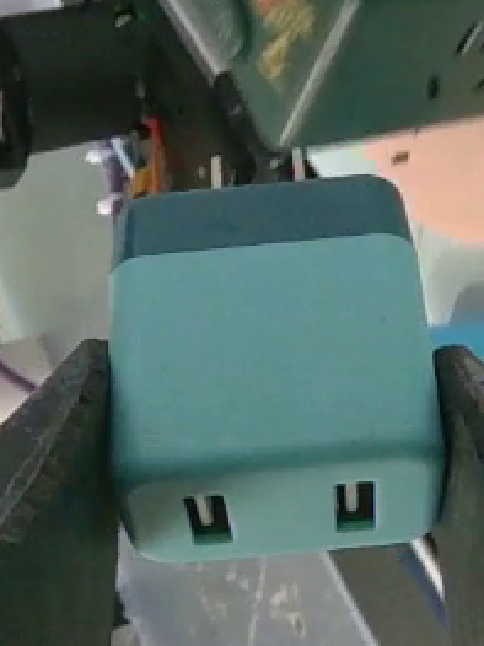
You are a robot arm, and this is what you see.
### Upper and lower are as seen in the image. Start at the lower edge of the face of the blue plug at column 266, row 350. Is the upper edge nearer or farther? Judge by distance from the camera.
farther

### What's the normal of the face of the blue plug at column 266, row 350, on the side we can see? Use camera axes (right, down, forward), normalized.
x=-0.06, y=-0.51, z=-0.86

